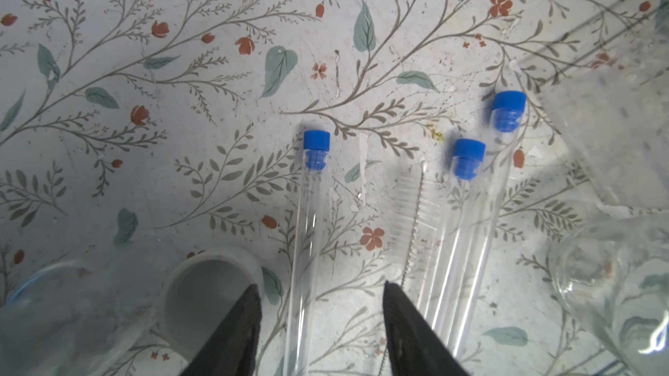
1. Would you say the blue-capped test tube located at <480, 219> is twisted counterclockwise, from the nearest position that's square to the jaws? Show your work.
Ends: upper <514, 91>; lower <444, 350>
Axis, lower to upper (right, down, forward): x=0.32, y=-0.95, z=-0.03
Fingers: x=-0.06, y=-0.54, z=0.84
Result: no
